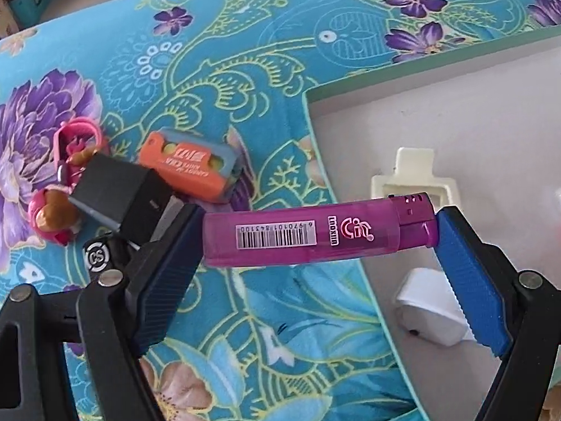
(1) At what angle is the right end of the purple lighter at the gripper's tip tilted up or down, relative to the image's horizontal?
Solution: 6 deg up
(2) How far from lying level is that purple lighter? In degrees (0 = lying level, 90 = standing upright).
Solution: 0 deg
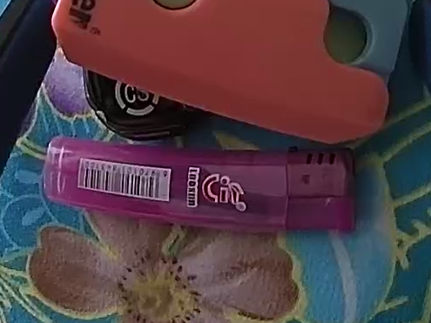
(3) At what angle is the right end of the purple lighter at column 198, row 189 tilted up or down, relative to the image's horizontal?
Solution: 5 deg down
